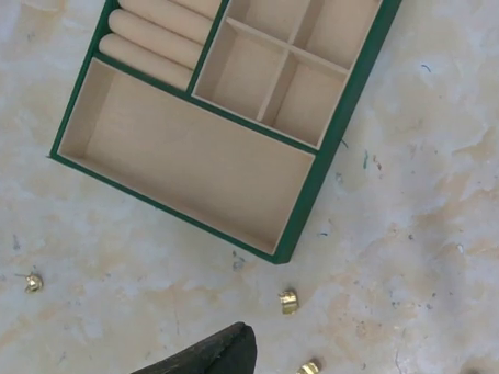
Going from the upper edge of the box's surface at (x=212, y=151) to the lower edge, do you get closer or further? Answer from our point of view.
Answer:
Closer
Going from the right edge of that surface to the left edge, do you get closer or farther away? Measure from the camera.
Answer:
Farther away
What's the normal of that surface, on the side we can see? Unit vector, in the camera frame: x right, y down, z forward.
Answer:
[-0.40, -0.09, -0.91]
